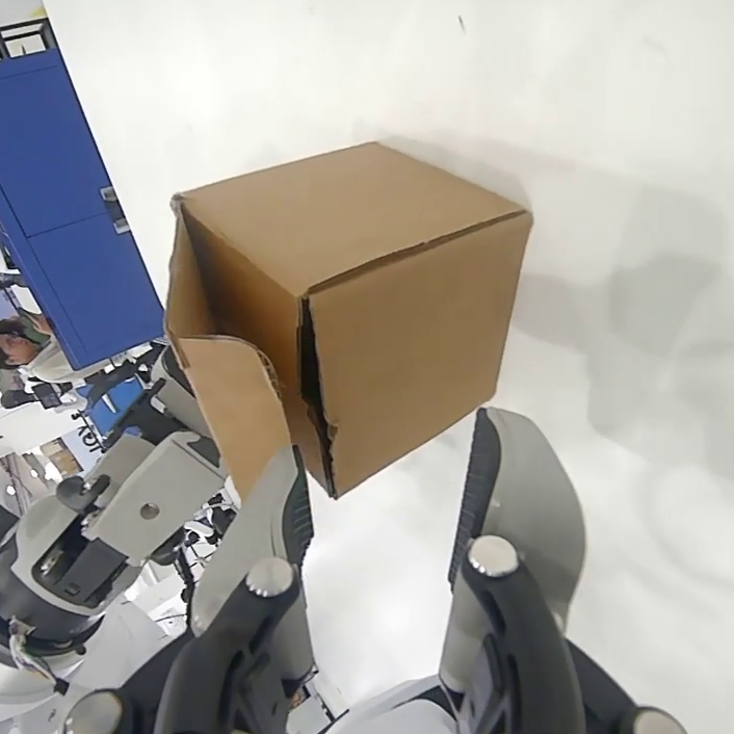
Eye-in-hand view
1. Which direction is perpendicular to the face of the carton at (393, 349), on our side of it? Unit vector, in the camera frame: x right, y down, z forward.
(0.67, 0.40, -0.62)
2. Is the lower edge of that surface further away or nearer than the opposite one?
Further away
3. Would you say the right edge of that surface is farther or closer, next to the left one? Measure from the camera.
Farther
